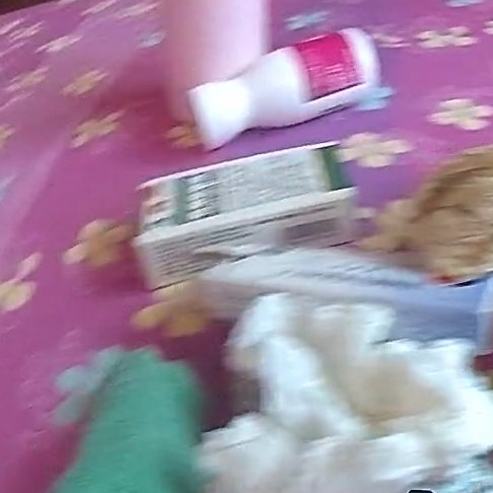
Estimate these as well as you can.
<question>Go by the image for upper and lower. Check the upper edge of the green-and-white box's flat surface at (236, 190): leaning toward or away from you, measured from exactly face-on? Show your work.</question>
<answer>Normal (right, down, forward): [-0.16, -0.75, -0.64]
Result: away</answer>
